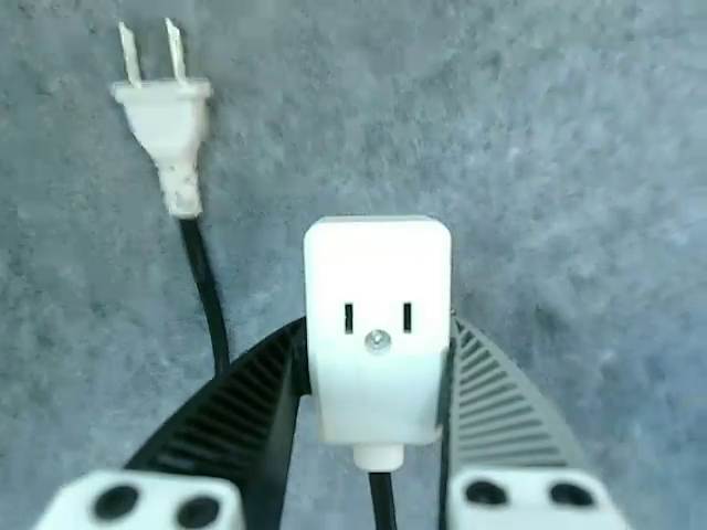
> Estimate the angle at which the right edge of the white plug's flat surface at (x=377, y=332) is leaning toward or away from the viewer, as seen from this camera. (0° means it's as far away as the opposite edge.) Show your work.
Normal (right, down, forward): x=-0.04, y=0.20, z=-0.98
Result: 0°
